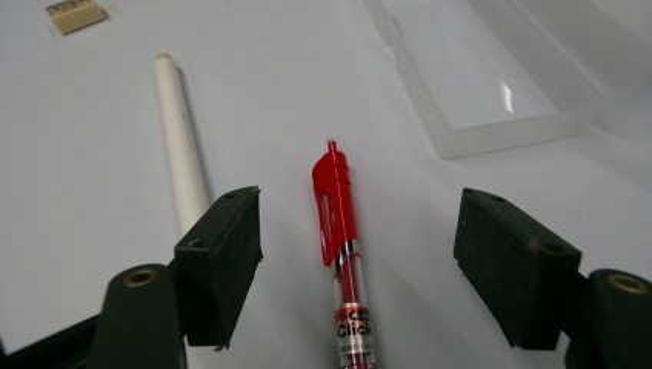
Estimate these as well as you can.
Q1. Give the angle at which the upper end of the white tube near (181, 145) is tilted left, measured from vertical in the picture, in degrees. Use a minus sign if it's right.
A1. 11

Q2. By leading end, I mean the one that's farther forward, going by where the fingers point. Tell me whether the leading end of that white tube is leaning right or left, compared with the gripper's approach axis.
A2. Left

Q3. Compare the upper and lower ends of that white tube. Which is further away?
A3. Upper

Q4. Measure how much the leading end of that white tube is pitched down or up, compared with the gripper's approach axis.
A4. Up by 38 degrees

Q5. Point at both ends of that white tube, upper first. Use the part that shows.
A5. (163, 54) and (198, 230)

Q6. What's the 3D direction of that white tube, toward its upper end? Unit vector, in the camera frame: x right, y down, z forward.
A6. x=-0.37, y=-0.77, z=0.52

